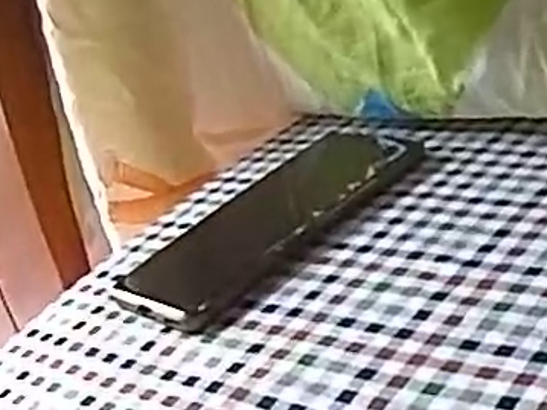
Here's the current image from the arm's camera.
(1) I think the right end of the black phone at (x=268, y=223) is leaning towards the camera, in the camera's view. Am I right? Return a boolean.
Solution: false
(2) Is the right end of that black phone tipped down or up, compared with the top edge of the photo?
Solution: up
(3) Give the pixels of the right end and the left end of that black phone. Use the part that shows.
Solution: (x=411, y=127) and (x=132, y=325)
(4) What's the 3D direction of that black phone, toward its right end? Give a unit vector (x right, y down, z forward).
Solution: (0.76, -0.48, 0.44)
